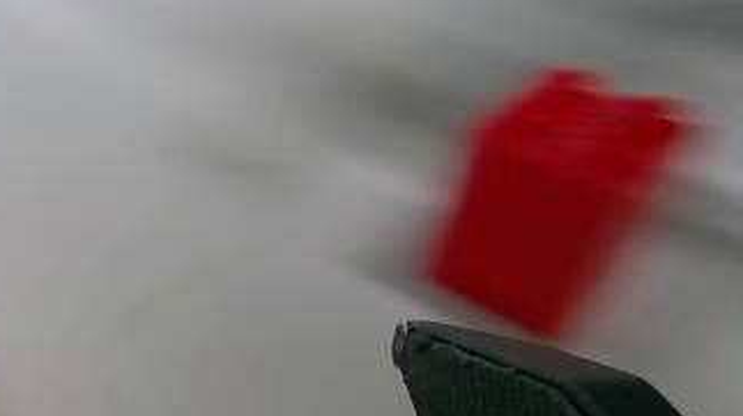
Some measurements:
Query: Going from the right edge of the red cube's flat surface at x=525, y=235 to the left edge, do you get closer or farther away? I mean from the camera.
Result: farther away
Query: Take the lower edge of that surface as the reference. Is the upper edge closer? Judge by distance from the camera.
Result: yes
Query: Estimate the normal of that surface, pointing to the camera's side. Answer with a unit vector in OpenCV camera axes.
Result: [-0.43, 0.30, -0.85]
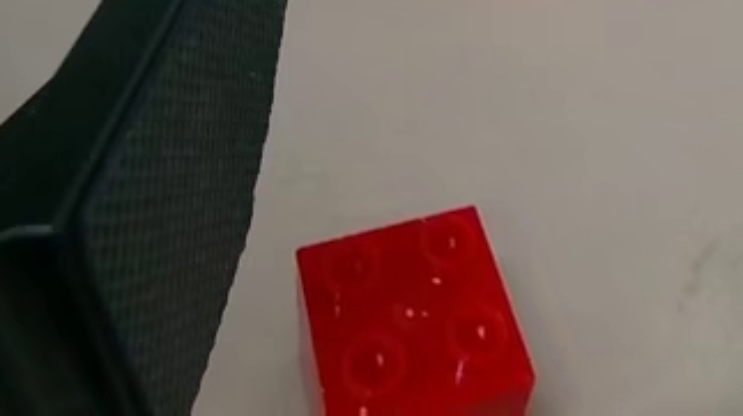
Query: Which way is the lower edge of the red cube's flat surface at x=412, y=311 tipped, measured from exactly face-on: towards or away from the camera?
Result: towards
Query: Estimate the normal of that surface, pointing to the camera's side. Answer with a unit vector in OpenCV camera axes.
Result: [0.01, -0.48, -0.88]
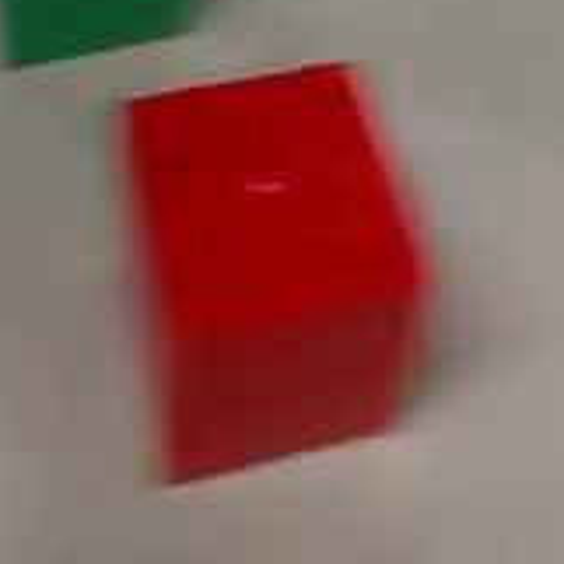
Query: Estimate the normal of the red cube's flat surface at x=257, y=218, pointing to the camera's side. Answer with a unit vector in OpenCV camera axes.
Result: [0.04, -0.42, -0.91]
